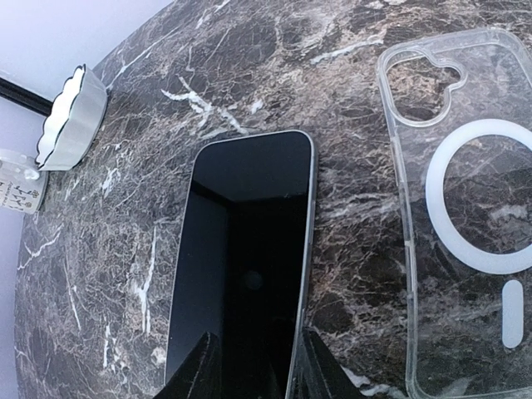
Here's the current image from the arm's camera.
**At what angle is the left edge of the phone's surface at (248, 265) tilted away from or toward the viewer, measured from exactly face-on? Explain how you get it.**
Normal (right, down, forward): x=-0.50, y=-0.26, z=-0.83
Result: Away from the viewer by 33 deg.

